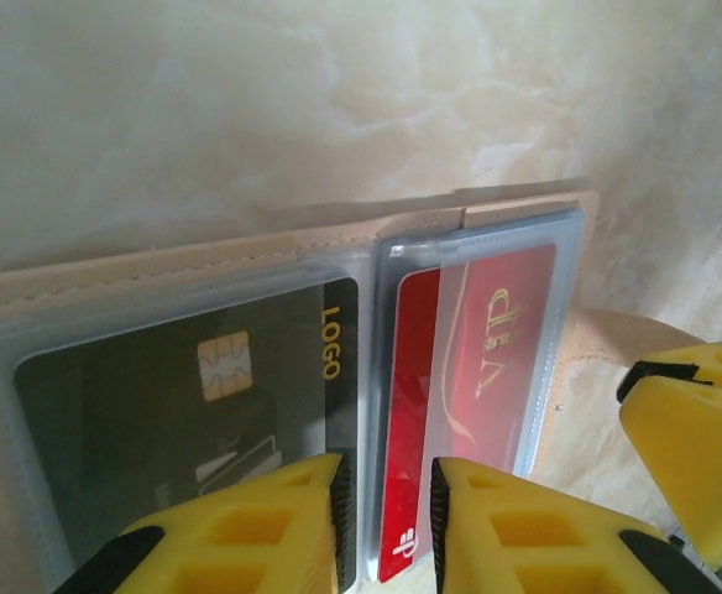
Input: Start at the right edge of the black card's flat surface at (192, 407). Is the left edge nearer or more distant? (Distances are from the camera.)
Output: nearer
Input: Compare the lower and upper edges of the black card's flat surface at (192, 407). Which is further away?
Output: lower
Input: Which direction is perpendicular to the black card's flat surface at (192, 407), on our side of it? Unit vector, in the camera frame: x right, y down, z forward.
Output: x=0.58, y=0.25, z=-0.77
